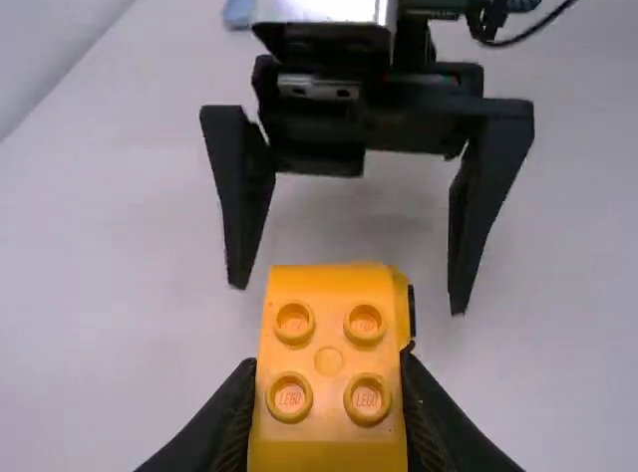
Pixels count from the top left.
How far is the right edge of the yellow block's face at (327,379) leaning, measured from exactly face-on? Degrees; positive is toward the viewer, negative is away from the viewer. 1
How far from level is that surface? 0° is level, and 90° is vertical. 11°
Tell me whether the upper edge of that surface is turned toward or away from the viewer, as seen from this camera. away from the viewer
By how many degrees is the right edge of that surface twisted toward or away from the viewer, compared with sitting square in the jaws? 0°
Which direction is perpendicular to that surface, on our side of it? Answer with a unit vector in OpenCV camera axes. (-0.03, -0.53, -0.85)
